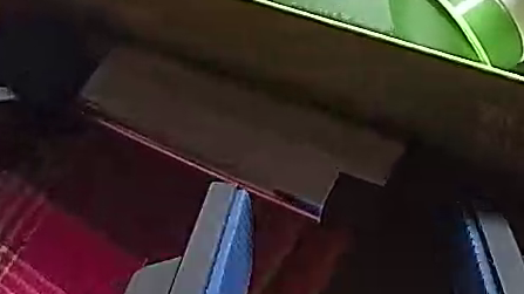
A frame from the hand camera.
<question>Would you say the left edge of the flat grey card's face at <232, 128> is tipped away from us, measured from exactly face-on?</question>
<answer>Yep.</answer>
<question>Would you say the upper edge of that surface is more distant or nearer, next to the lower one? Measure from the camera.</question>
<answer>More distant.</answer>
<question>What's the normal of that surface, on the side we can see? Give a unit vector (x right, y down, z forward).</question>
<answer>[-0.27, -0.39, -0.88]</answer>
